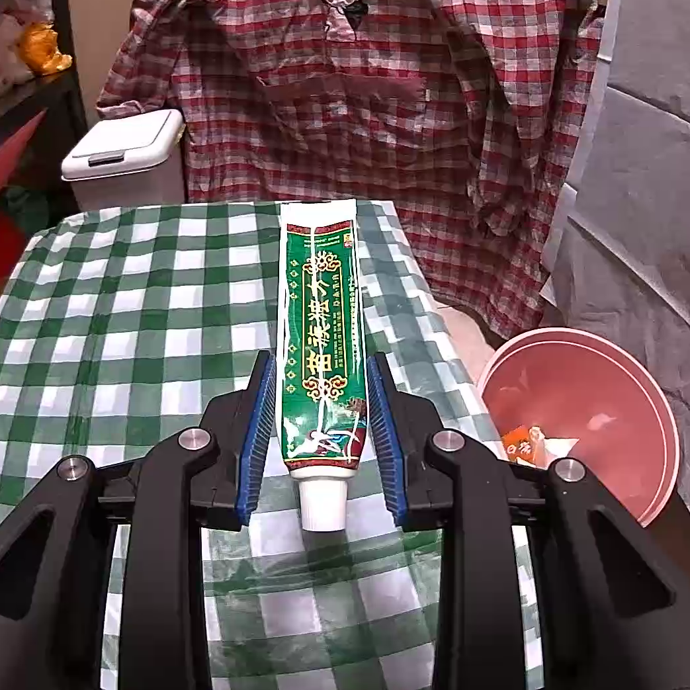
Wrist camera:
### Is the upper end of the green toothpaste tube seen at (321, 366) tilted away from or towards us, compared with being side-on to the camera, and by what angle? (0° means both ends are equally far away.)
away by 19°

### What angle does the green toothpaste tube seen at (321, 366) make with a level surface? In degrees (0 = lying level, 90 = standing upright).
19°

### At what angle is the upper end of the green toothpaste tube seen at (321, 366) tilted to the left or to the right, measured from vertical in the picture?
left by 1°

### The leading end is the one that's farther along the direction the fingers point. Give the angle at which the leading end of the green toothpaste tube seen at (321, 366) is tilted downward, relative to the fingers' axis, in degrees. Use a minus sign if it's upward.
-44

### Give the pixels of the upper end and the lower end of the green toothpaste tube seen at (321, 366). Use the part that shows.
(318, 200) and (324, 530)

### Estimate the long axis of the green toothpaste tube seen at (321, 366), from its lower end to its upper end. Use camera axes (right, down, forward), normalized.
x=-0.04, y=-0.94, z=0.33

